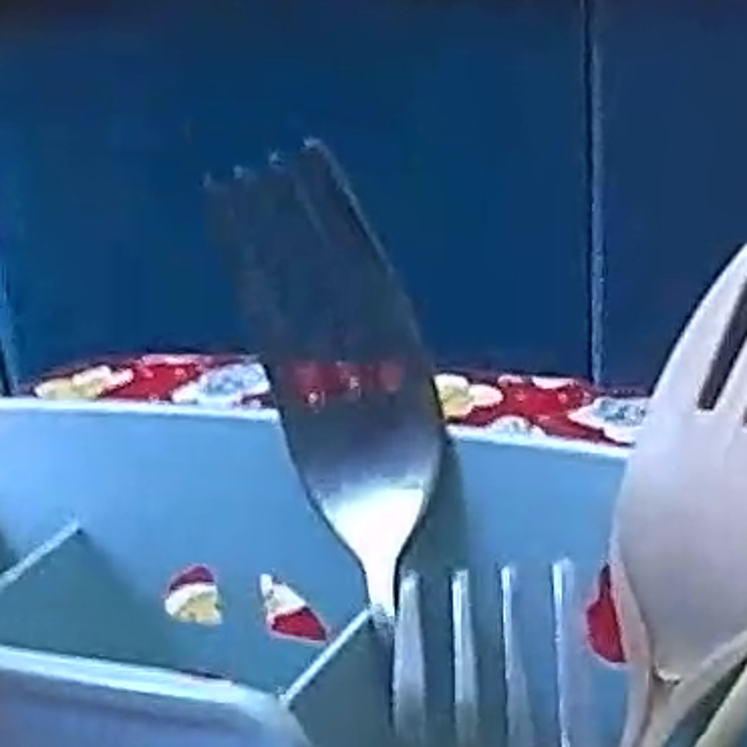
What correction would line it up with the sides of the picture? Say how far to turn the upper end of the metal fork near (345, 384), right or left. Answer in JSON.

{"turn": "right", "degrees": 16}

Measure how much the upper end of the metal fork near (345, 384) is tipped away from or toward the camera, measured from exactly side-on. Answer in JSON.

{"direction": "toward", "degrees": 4}

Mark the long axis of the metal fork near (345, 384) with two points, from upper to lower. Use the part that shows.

(279, 152) and (411, 618)

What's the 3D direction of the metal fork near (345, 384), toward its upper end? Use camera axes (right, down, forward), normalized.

(-0.27, -0.96, -0.06)

